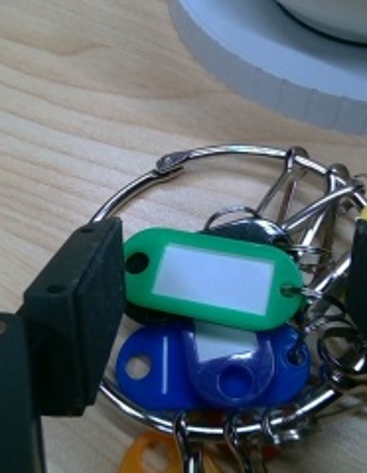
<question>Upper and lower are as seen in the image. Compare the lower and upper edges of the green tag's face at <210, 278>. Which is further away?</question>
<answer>upper</answer>
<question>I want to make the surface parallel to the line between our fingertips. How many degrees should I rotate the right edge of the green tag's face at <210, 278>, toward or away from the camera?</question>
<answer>turn it 6° away from the camera</answer>
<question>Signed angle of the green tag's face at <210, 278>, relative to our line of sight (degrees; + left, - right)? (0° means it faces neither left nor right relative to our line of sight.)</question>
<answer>5</answer>
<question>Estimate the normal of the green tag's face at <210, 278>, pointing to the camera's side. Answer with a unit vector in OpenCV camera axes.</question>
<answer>x=-0.14, y=-0.42, z=-0.89</answer>
